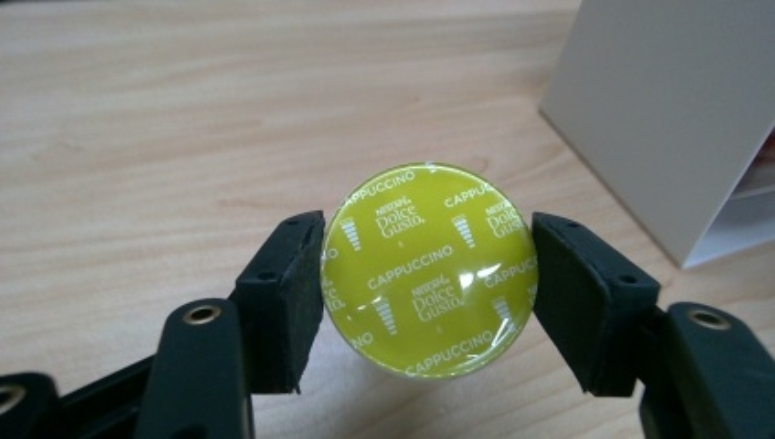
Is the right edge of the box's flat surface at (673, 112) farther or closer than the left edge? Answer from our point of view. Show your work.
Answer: Normal (right, down, forward): [-0.94, 0.22, -0.24]
Result: Closer
